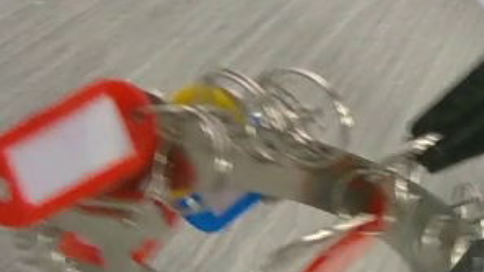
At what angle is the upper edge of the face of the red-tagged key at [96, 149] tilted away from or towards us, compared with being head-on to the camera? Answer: Away by 3 degrees
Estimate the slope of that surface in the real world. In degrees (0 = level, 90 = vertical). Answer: 54 degrees
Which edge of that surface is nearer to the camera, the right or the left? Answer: Right
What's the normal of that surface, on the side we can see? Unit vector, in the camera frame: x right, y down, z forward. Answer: x=-0.31, y=-0.06, z=-0.95
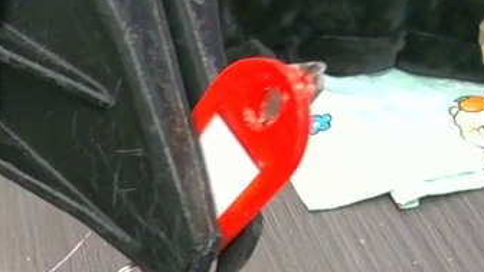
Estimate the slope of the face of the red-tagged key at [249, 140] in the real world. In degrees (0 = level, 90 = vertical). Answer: 64 degrees
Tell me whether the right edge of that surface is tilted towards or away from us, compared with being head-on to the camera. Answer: Towards
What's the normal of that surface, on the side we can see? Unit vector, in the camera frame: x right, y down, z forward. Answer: x=-0.66, y=0.01, z=-0.75
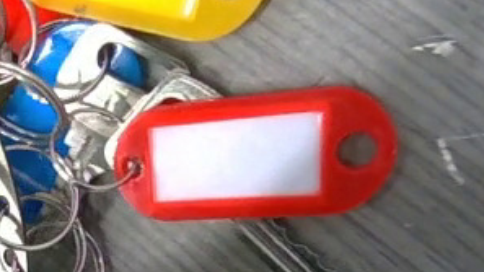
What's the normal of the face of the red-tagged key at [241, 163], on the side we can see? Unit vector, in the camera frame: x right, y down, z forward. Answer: x=-0.19, y=0.14, z=-0.97
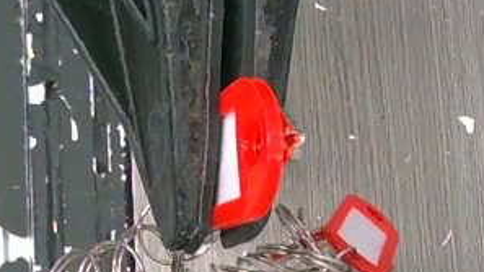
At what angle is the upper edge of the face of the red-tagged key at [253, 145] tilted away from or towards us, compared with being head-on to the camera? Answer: Towards by 7 degrees
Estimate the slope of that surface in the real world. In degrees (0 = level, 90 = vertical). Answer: 64 degrees
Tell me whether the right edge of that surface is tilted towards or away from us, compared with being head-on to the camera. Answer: Towards
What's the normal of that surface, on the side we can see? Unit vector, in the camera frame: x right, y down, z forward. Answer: x=-0.91, y=0.05, z=-0.42
